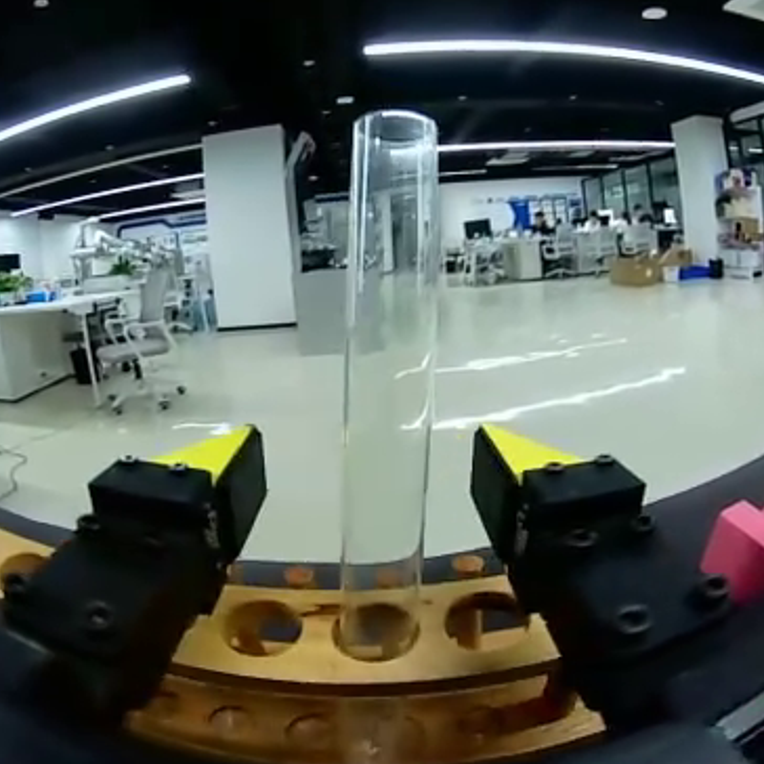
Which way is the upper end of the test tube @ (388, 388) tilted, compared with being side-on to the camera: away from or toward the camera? Toward.
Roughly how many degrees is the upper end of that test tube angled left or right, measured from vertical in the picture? 2 degrees right.
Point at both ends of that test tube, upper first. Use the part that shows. (395, 110) and (379, 660)
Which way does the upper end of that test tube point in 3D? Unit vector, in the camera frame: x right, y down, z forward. [0.03, -0.99, -0.16]
